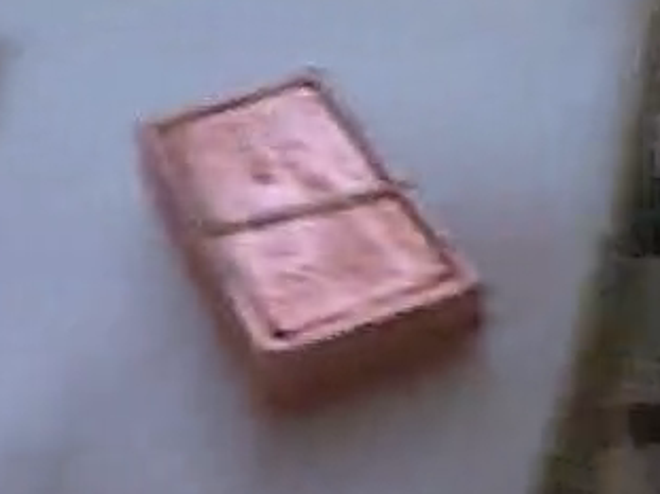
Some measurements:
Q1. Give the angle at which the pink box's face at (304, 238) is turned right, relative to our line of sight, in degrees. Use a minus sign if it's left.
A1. -3

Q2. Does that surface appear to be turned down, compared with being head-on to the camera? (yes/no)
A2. no

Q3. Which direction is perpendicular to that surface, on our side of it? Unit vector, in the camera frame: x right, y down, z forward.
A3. x=-0.03, y=-0.73, z=-0.69

